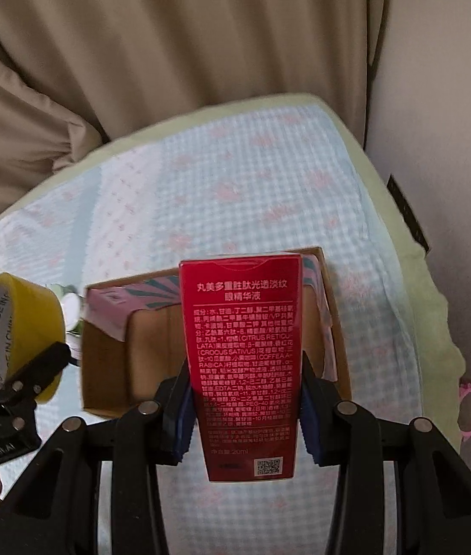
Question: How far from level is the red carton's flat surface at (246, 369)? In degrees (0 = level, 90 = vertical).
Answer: 28 degrees

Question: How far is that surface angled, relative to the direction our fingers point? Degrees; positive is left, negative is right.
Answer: 1

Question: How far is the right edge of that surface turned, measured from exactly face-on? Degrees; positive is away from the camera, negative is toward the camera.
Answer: 0

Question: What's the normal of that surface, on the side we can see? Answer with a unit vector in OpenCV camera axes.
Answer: x=-0.05, y=0.06, z=-1.00

